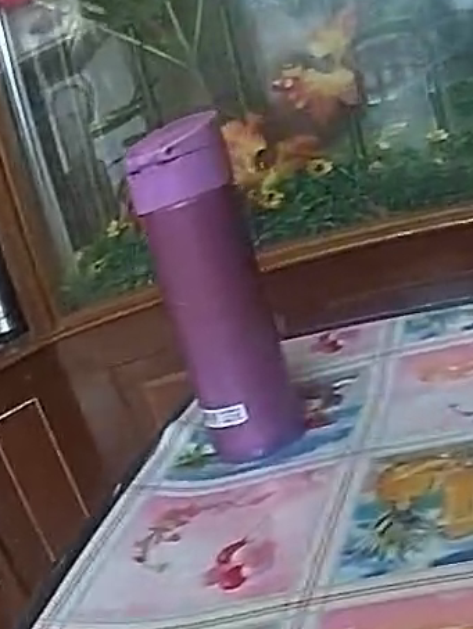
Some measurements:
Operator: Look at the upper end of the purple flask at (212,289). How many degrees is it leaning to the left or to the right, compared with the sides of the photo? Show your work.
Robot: Ends: upper (165,122); lower (266,456)
Result: 17 degrees to the left
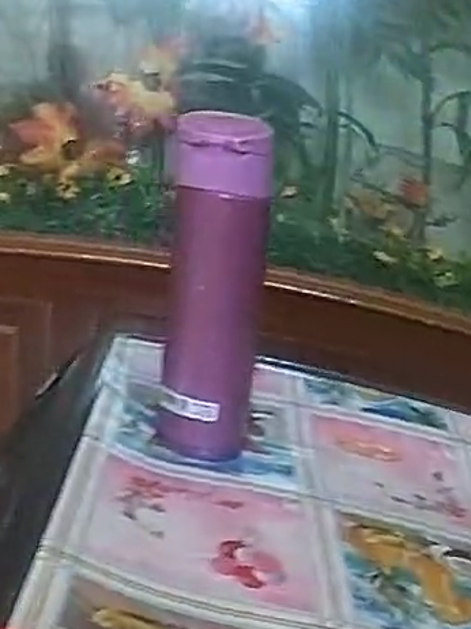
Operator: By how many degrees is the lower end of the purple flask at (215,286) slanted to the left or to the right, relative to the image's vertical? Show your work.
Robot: Ends: lower (196,460); upper (223,112)
Result: 4 degrees to the left
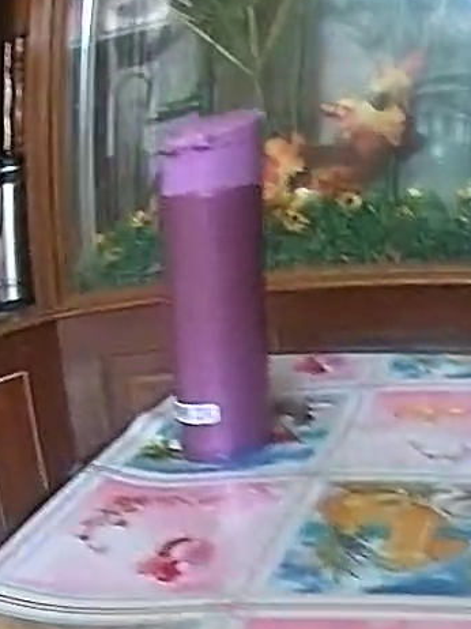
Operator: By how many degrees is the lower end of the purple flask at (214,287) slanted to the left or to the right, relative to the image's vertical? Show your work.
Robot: Ends: lower (233,461); upper (206,115)
Result: 4 degrees to the right
